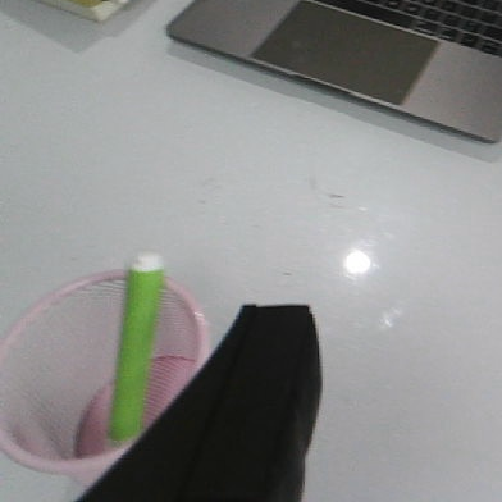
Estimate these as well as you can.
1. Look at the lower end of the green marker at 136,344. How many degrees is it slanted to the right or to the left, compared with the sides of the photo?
left by 7°
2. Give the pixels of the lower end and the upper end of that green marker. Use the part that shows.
125,442 and 147,253
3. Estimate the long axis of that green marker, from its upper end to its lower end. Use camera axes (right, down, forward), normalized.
x=-0.06, y=0.99, z=-0.11
